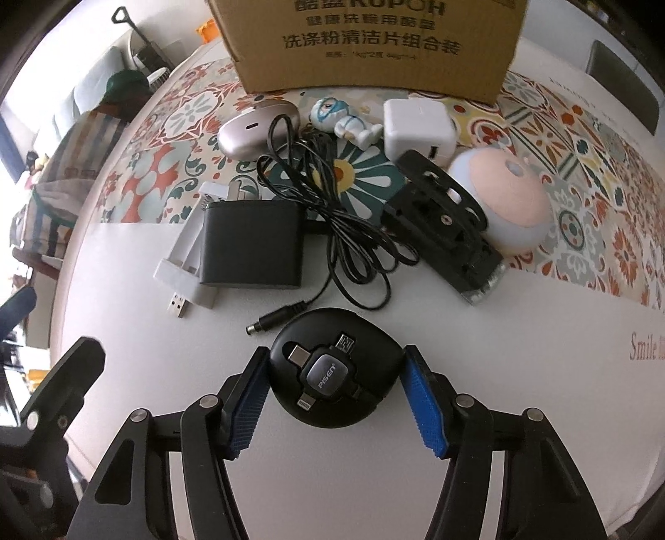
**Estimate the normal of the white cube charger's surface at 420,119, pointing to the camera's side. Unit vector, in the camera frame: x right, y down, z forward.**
x=-0.18, y=-0.27, z=-0.95

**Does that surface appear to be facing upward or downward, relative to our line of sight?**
Up

